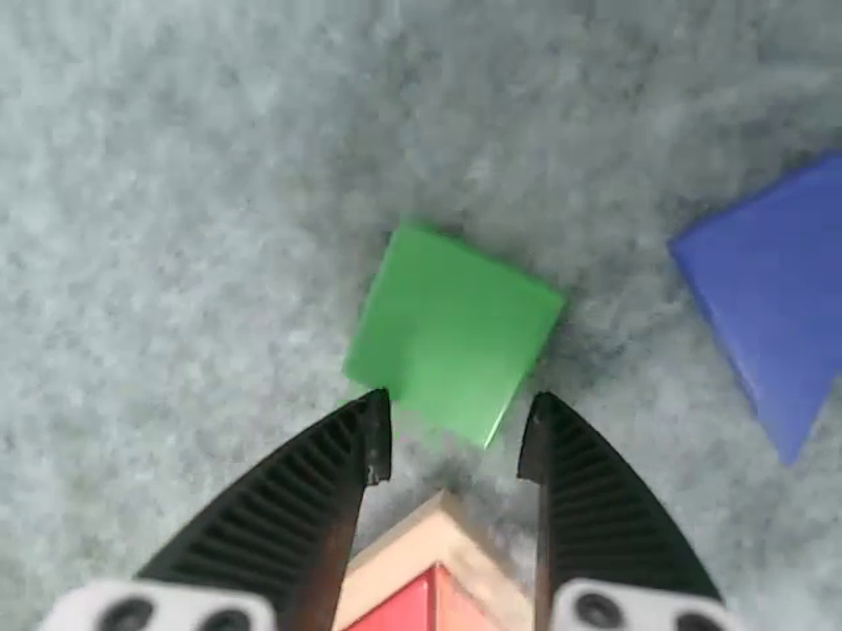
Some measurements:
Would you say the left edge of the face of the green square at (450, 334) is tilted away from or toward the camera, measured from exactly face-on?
Away
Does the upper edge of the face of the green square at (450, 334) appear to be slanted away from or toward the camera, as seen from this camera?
Toward
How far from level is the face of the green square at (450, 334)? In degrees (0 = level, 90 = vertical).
2 degrees
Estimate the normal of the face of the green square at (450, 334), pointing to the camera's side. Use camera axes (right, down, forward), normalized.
(-0.29, 0.22, -0.93)
